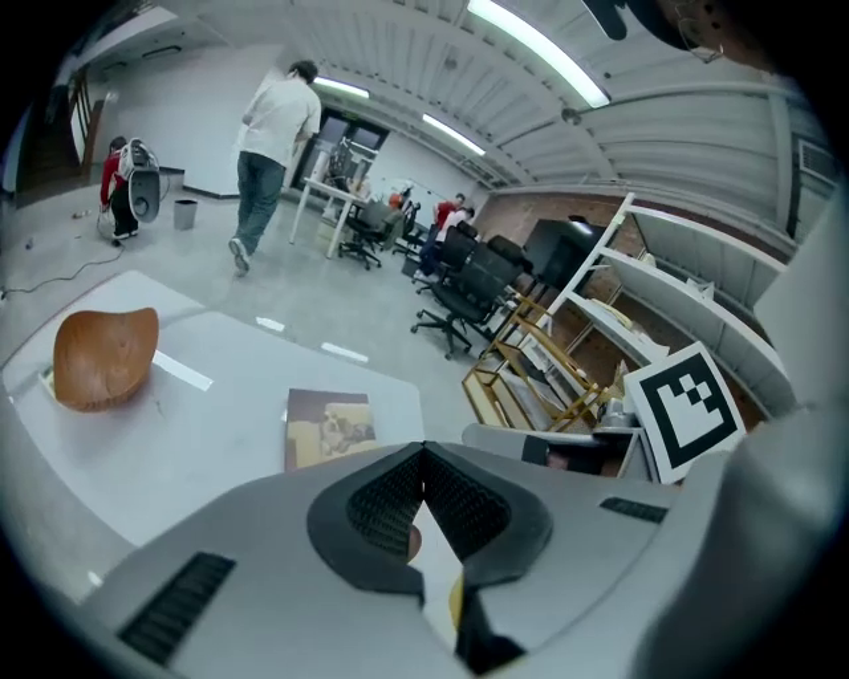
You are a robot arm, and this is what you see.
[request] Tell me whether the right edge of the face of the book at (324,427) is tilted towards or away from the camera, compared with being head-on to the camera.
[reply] away from the camera
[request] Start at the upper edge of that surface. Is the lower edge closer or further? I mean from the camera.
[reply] closer
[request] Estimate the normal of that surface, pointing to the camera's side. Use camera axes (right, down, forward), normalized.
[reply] [0.48, -0.73, -0.49]
